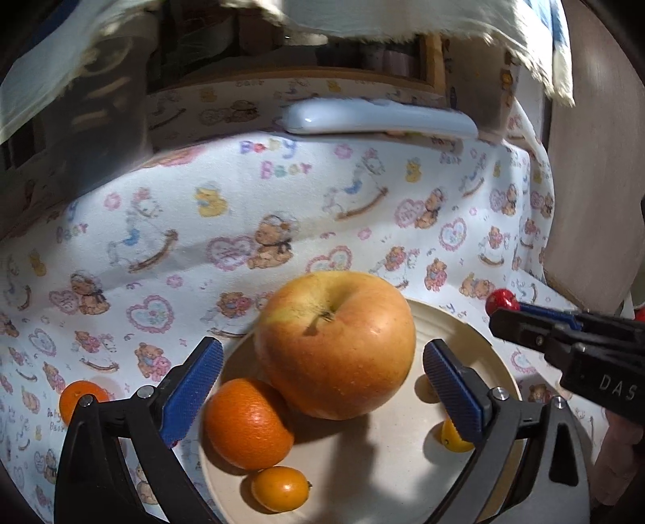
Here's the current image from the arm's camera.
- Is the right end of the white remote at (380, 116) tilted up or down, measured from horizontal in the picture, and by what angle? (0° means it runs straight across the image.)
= down by 3°
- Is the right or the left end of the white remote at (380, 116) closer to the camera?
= left
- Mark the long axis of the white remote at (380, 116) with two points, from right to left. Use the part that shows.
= (478, 130) and (281, 119)
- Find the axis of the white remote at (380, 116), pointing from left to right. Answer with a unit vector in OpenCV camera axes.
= (0.97, -0.18, 0.19)
